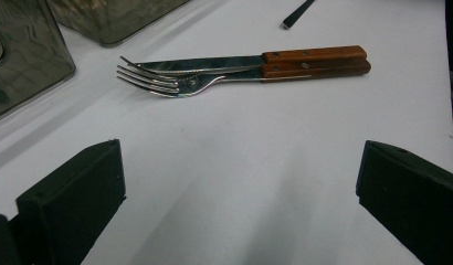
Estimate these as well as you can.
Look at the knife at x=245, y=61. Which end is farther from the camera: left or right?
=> Right.
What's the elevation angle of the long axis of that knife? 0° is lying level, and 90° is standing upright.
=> 3 degrees.
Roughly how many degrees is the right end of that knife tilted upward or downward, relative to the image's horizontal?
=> Up by 6 degrees.
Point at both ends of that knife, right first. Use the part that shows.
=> x=366, y=50 and x=136, y=72
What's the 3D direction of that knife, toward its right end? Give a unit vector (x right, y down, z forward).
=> x=0.97, y=-0.14, z=0.18
